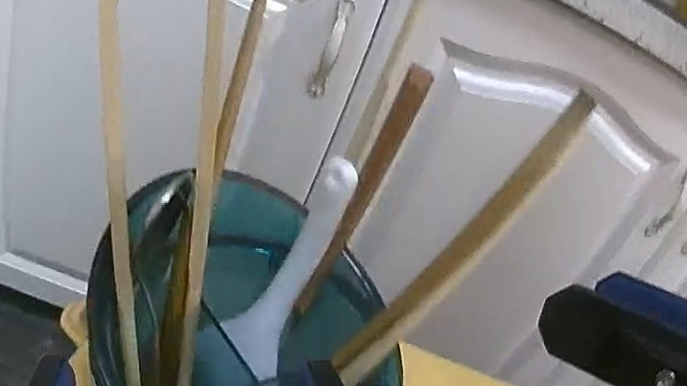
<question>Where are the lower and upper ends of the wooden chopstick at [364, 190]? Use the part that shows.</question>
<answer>[299, 313] and [425, 66]</answer>
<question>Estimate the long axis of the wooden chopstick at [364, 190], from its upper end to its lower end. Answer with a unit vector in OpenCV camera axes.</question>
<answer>x=-0.44, y=0.86, z=0.26</answer>
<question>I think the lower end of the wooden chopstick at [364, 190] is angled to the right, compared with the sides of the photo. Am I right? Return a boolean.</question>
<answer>False</answer>
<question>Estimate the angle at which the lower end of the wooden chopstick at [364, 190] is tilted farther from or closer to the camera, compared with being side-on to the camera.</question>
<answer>Farther from the camera by 15 degrees</answer>
